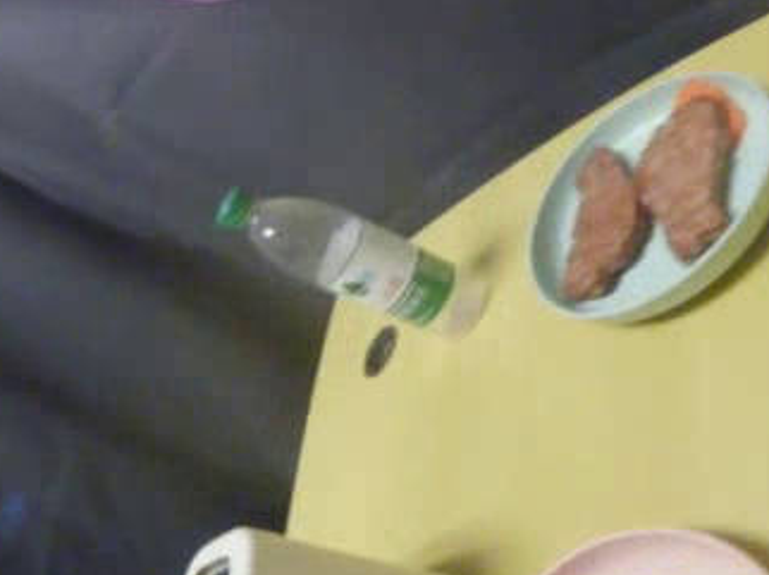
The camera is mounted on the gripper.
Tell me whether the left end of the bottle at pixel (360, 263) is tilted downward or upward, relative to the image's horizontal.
Up
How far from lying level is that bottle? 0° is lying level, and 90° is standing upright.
81 degrees
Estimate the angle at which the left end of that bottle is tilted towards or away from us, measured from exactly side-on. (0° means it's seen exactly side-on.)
10 degrees towards
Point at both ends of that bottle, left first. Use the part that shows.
(245, 213) and (474, 315)
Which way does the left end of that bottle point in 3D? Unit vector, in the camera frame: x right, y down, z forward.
[-0.87, -0.45, -0.21]
